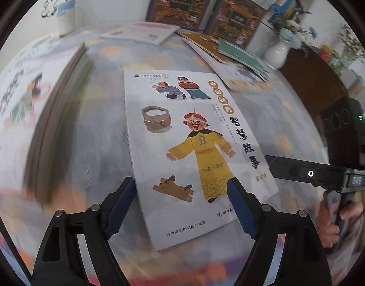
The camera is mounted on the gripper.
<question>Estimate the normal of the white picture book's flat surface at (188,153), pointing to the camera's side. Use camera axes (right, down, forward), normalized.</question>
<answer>(0.27, -0.46, -0.85)</answer>
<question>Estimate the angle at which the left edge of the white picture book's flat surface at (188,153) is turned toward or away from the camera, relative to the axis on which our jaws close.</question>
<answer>14 degrees toward</answer>
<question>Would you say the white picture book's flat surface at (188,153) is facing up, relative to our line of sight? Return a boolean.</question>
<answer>True</answer>
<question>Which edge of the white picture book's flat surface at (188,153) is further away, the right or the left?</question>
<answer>Right</answer>
